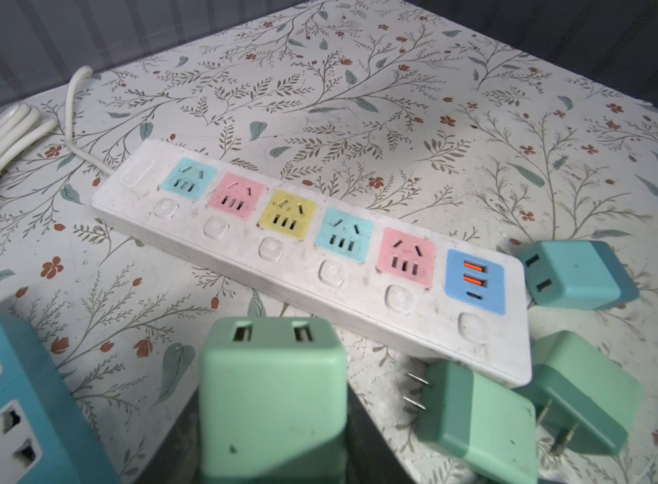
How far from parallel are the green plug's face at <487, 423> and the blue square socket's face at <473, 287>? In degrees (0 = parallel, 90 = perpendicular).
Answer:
3 deg
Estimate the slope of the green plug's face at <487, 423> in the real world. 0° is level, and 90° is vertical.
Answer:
3 deg
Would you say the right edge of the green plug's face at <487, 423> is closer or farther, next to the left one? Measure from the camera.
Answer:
farther
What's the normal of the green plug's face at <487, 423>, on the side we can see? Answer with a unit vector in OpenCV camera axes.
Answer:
x=0.22, y=-0.52, z=-0.83
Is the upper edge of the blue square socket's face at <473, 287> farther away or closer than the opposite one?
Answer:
farther away
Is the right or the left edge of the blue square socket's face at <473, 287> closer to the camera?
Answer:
left
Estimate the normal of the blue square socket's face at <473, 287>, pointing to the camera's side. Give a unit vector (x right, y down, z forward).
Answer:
x=0.17, y=-0.54, z=-0.83
